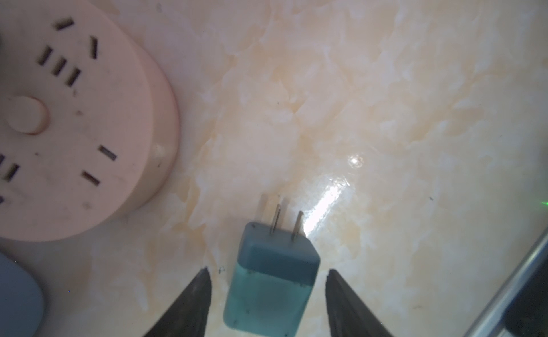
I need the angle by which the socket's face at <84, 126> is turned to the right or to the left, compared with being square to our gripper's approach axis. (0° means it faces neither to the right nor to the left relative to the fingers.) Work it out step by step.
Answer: Normal (right, down, forward): (0.11, 0.06, -0.99)
Fingers: (-0.05, -0.44, 0.90)
Result: right by 4°
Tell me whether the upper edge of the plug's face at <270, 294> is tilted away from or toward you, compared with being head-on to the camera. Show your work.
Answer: Normal (right, down, forward): (0.10, 0.10, -0.99)
Result: toward
